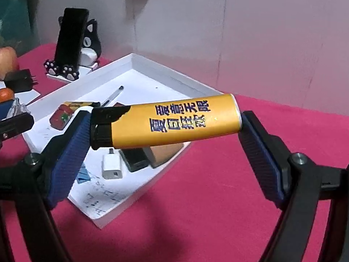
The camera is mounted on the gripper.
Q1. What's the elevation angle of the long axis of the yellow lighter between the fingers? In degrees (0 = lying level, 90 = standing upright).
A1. 2 deg

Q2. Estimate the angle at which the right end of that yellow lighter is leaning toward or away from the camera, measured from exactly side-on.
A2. 4 deg away

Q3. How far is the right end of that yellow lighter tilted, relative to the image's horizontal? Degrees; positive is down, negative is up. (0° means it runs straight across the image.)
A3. -8

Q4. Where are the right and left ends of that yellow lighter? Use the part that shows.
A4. (239, 110) and (89, 131)

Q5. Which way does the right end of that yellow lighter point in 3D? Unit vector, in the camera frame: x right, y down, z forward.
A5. [0.98, -0.15, 0.10]

